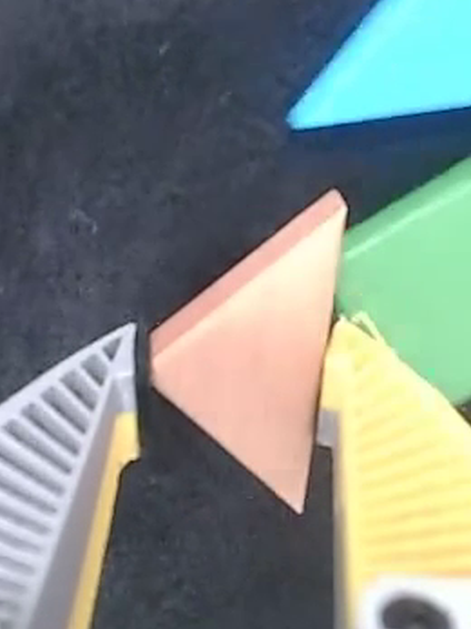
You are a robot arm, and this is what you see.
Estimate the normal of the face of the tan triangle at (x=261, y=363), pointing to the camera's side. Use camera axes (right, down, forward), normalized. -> [0.19, 0.31, -0.93]
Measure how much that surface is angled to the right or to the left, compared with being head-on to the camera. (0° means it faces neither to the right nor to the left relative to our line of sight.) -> 13° right
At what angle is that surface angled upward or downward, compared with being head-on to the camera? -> 22° down
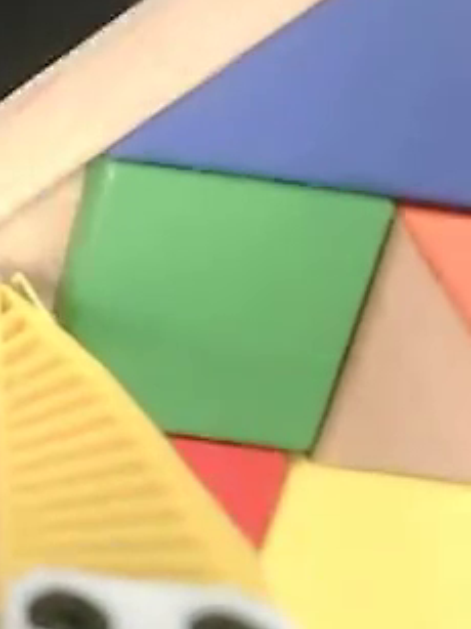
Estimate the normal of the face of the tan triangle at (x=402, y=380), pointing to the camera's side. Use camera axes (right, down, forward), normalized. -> [0.33, 0.44, -0.83]
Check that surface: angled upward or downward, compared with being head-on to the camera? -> down
